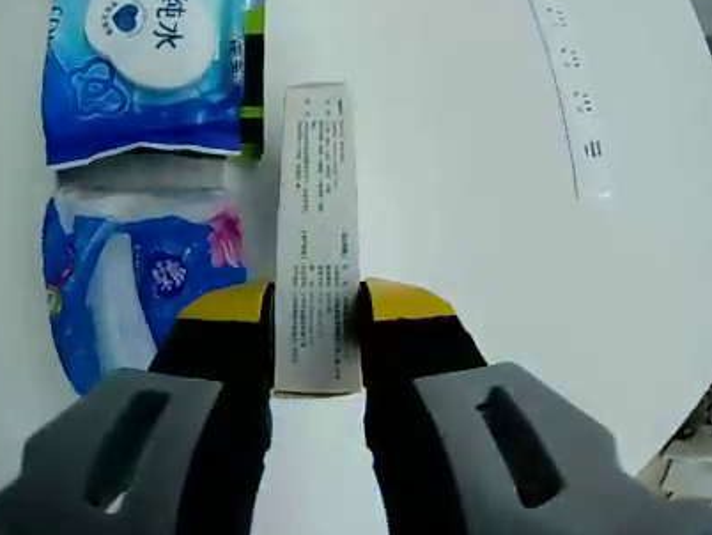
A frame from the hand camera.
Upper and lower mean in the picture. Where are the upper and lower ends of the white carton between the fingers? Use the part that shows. (319, 83) and (315, 394)
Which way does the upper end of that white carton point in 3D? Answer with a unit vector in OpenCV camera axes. (-0.03, -0.98, 0.20)
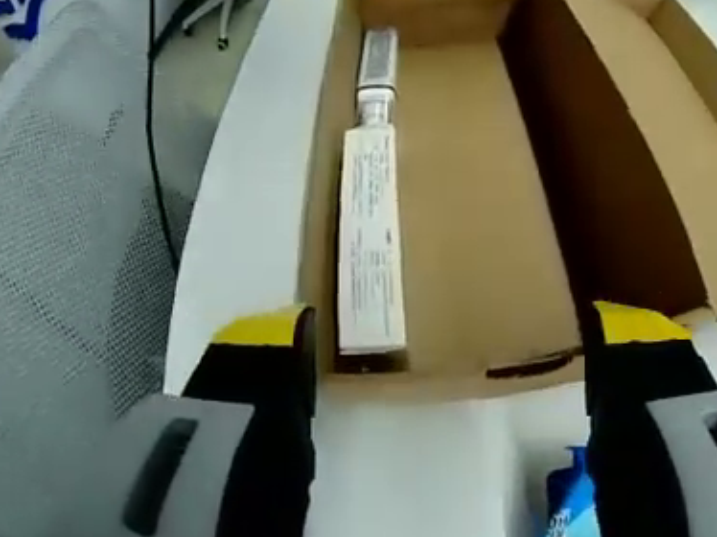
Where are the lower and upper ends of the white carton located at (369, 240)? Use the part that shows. (371, 354) and (371, 125)
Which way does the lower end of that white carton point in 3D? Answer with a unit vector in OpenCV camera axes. (-0.02, 0.93, -0.37)
